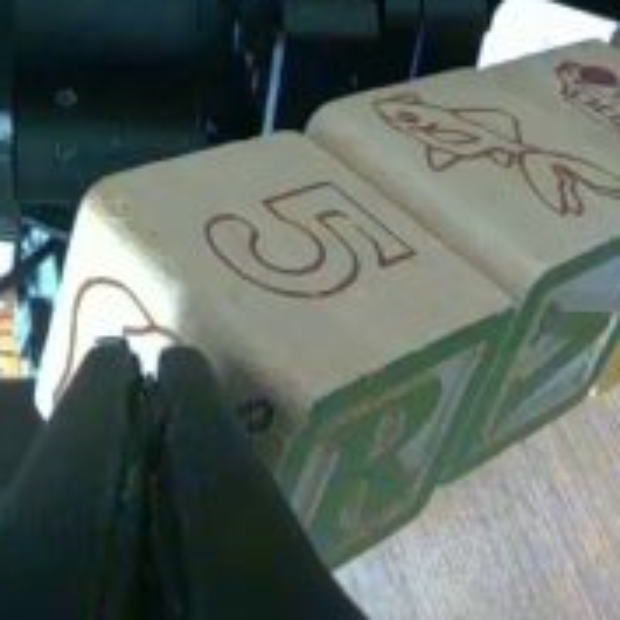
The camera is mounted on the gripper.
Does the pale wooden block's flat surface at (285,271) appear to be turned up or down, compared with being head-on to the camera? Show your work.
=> Normal (right, down, forward): x=0.28, y=-0.71, z=-0.64
Result: up
